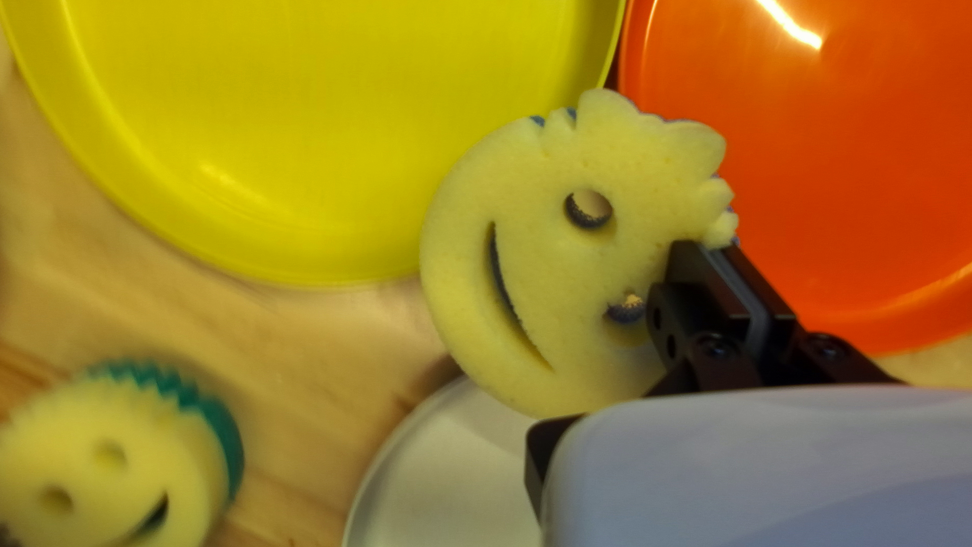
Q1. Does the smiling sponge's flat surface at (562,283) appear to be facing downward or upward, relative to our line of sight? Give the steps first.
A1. Normal (right, down, forward): x=-0.24, y=0.32, z=-0.91
Result: Down

